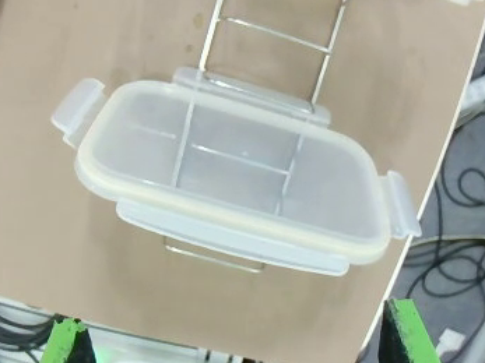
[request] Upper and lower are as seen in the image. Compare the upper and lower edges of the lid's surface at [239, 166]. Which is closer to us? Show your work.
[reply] Normal (right, down, forward): (0.27, -0.82, -0.51)
Result: lower
